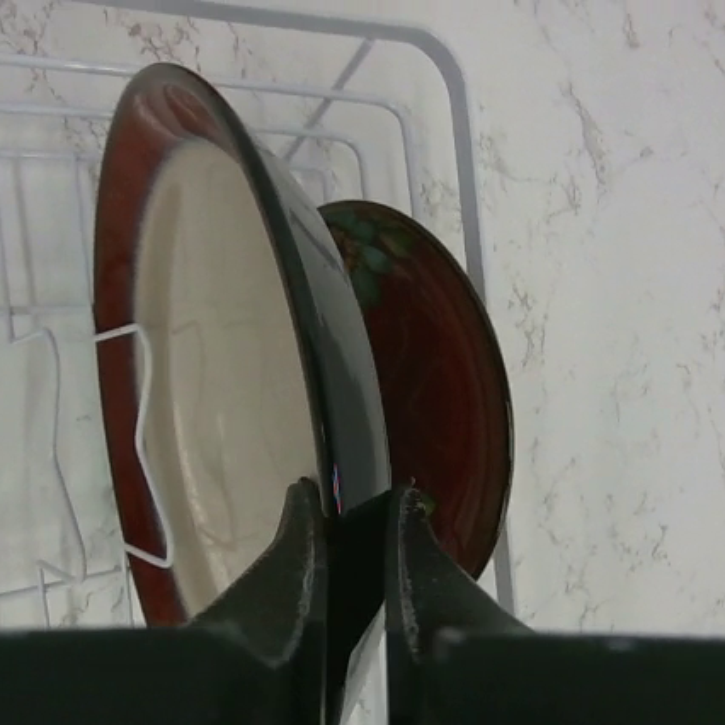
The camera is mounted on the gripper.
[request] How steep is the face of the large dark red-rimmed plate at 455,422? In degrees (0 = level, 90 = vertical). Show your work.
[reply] Normal (right, down, forward): (-0.55, 0.04, -0.83)
Up: (0.43, -0.06, -0.90)
Result: 60 deg.
